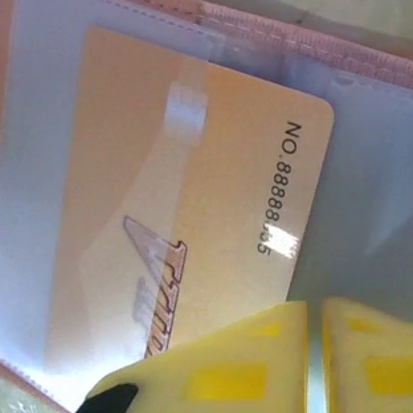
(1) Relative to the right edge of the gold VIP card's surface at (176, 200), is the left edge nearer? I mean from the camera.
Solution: nope
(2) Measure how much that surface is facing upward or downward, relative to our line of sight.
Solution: down by 19 deg
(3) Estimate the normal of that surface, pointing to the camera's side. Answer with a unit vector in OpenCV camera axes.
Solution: (-0.50, 0.29, -0.81)
